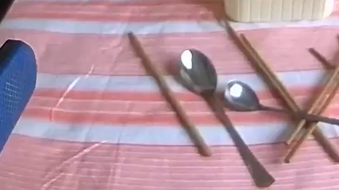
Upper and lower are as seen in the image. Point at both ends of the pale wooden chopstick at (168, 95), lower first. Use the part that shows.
(209, 155) and (129, 32)
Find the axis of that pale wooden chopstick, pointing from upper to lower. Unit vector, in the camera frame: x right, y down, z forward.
(0.41, 0.65, -0.64)
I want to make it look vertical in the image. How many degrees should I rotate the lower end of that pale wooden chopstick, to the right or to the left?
Turn it 33 degrees to the left
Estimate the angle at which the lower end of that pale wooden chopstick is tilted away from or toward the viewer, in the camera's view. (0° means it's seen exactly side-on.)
41 degrees toward the viewer
